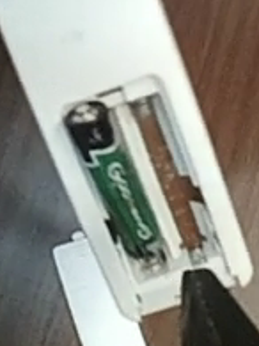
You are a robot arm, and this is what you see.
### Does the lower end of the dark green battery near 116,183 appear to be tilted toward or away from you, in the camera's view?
Away from me.

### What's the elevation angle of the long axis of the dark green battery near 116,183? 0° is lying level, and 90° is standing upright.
46 degrees.

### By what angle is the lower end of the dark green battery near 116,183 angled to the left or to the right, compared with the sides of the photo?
To the right by 25 degrees.

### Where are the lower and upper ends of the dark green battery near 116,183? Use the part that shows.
153,262 and 81,104

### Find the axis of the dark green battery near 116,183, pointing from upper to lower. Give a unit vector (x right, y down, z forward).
x=0.35, y=0.79, z=0.51

